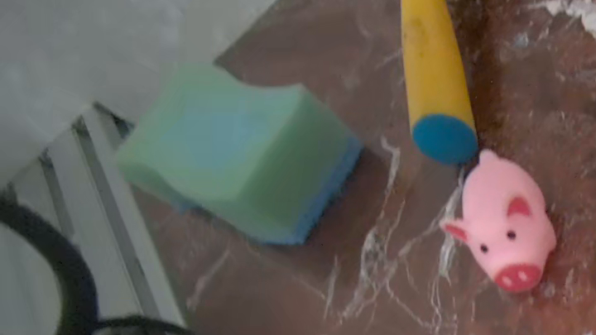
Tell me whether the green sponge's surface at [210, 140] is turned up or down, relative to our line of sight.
up
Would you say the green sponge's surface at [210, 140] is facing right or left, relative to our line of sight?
left
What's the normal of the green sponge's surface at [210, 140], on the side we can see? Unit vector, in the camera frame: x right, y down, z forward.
(-0.73, -0.52, -0.43)
